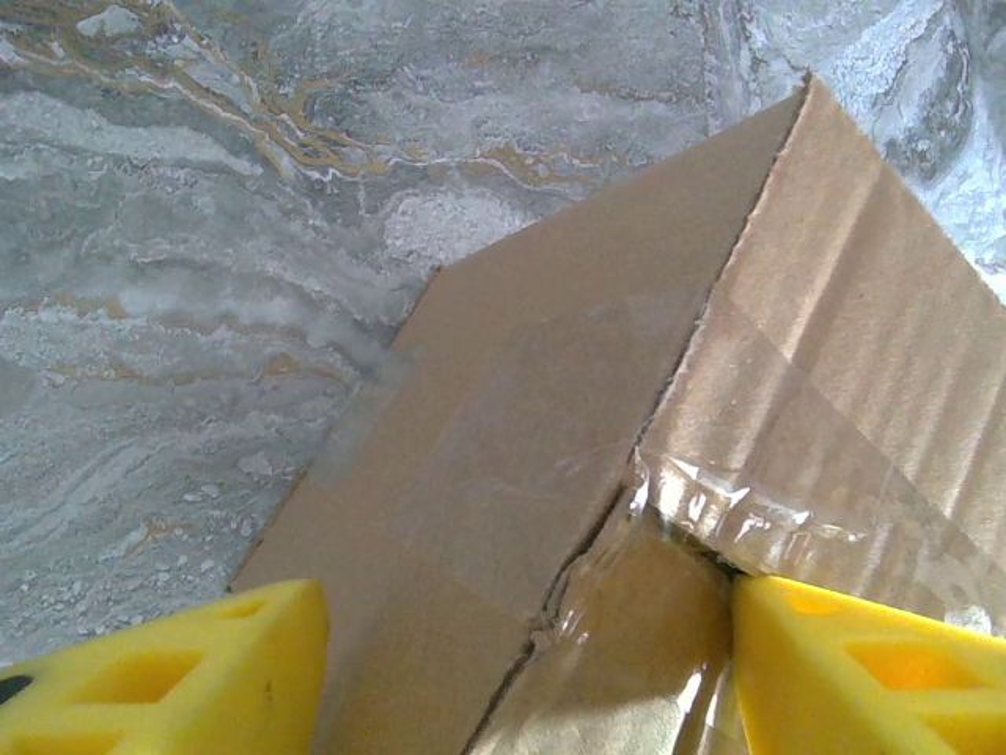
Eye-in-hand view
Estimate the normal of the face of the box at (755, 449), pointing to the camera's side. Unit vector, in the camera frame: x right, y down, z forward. [0.42, 0.01, -0.91]
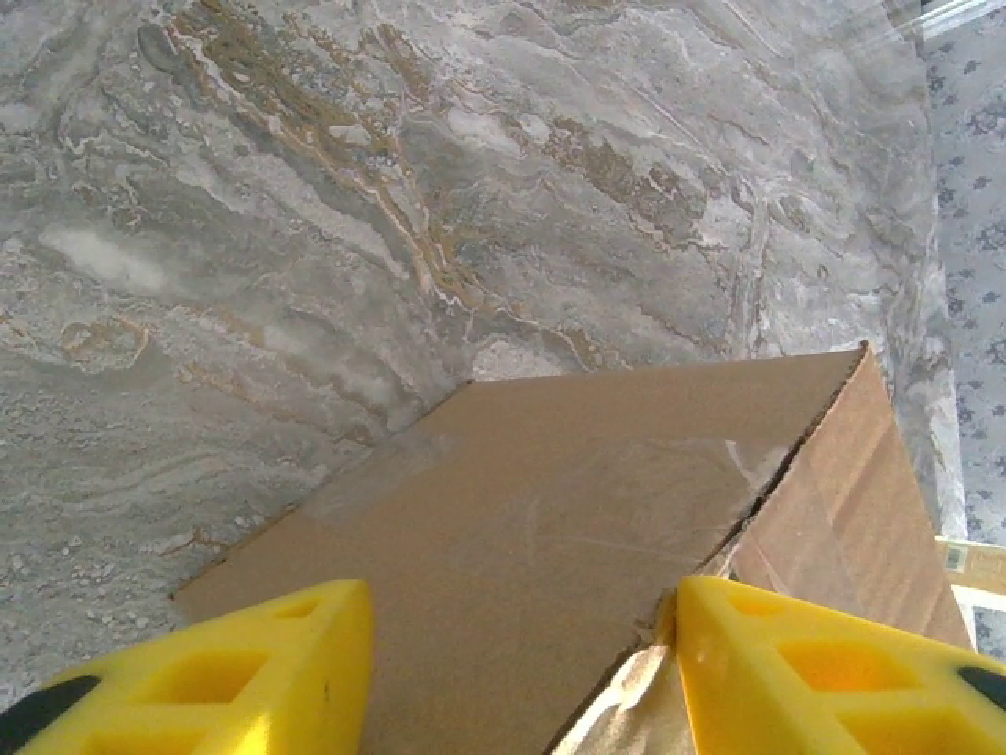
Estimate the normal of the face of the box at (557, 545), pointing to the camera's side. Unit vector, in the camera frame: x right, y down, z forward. [-0.43, -0.87, -0.25]
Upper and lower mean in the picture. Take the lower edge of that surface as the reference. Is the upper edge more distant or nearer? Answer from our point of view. more distant
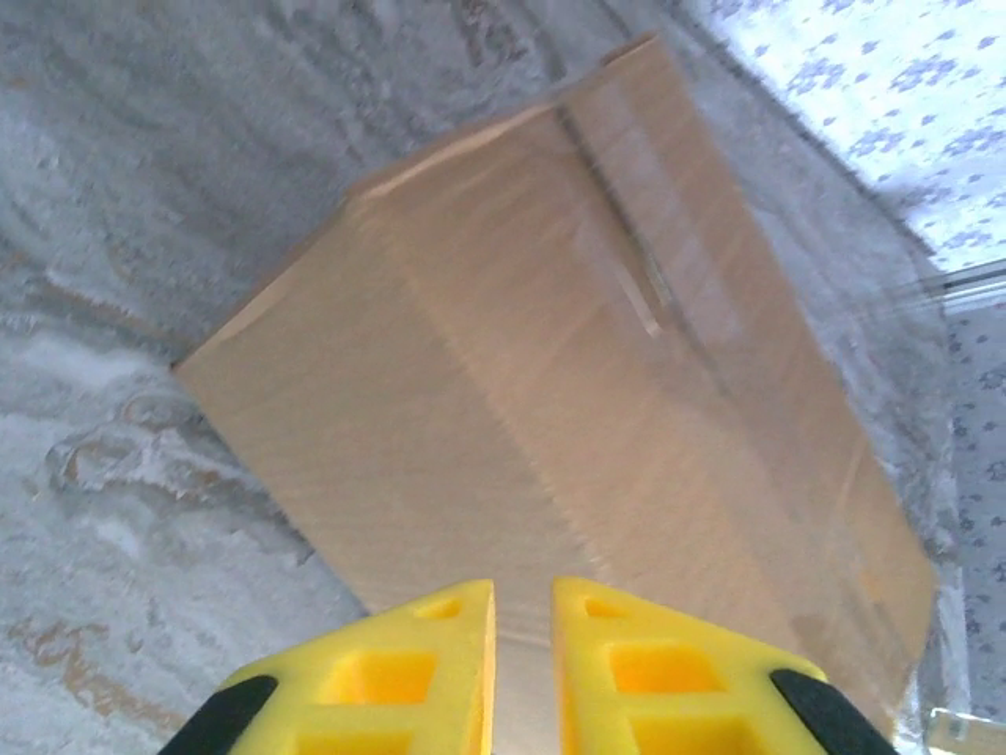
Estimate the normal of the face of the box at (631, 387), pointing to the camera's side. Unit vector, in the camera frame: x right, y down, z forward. [0.60, -0.17, -0.78]
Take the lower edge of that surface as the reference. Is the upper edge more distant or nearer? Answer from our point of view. more distant
